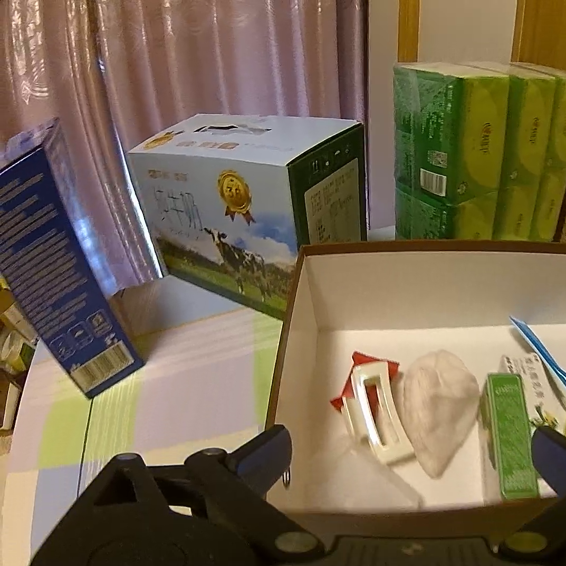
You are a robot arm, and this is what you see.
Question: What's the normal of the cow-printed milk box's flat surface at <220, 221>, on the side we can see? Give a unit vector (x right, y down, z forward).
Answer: x=-0.60, y=0.58, z=-0.55

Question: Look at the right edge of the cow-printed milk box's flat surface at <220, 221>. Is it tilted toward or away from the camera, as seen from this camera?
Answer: toward the camera

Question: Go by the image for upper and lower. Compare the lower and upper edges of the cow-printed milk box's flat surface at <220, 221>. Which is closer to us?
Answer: the upper edge

